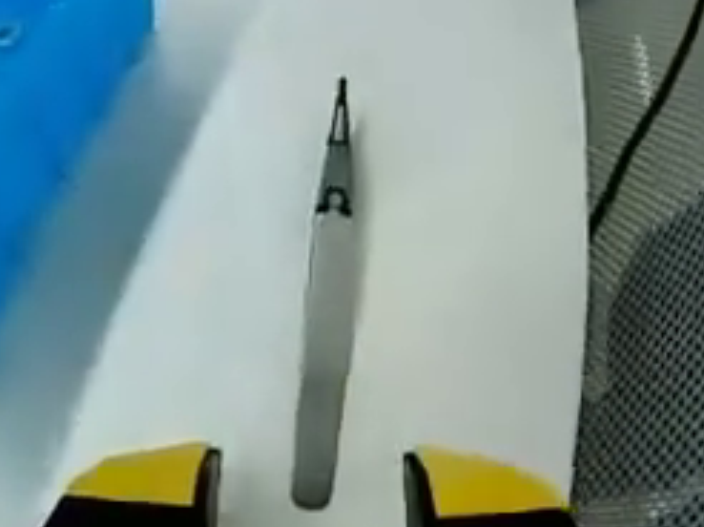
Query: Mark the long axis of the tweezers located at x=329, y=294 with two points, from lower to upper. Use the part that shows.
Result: x=313, y=509 and x=344, y=78
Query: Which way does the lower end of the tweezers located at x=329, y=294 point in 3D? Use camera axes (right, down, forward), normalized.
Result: x=-0.05, y=0.92, z=-0.39
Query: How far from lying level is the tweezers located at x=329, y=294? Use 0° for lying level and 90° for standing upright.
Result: 3 degrees
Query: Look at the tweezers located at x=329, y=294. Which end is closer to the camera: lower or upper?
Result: lower
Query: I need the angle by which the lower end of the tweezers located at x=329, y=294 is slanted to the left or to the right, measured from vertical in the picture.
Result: left by 4 degrees
